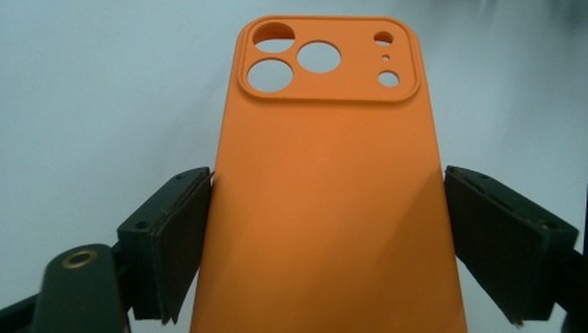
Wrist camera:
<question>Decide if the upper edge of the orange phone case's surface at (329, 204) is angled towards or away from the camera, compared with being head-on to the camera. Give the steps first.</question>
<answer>Normal (right, down, forward): (-0.01, -0.38, -0.92)
Result: Away from the camera</answer>
